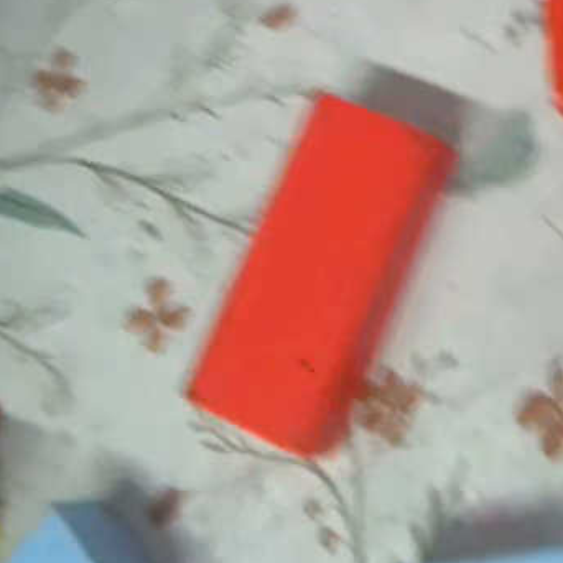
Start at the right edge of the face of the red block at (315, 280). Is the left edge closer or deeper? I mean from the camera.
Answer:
Deeper.
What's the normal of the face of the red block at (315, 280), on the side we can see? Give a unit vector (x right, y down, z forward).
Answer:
(-0.51, -0.14, -0.85)
